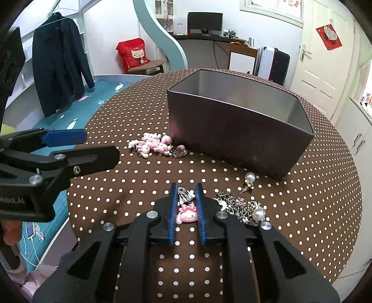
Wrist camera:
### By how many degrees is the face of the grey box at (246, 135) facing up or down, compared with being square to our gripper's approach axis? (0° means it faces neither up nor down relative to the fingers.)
down by 34°

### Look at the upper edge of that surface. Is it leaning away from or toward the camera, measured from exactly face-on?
toward

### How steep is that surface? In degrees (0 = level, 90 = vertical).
89°

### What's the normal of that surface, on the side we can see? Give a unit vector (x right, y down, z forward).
x=-0.42, y=0.68, z=-0.61

